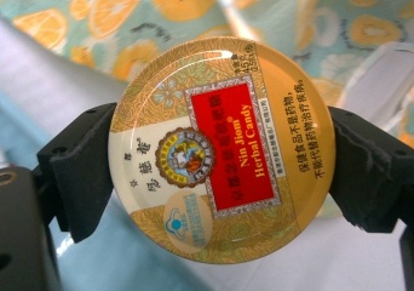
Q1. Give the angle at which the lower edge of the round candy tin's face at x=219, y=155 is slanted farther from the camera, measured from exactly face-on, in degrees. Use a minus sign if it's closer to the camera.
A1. 0

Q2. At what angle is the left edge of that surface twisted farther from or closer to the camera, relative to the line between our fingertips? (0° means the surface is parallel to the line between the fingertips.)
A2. 0°

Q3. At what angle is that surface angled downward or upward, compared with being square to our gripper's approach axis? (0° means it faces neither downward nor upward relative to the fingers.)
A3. Up by 20°

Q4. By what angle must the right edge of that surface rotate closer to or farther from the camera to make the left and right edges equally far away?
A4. Turn it closer to the camera by 4°

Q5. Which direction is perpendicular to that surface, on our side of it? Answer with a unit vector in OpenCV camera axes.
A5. (0.02, -0.04, -1.00)

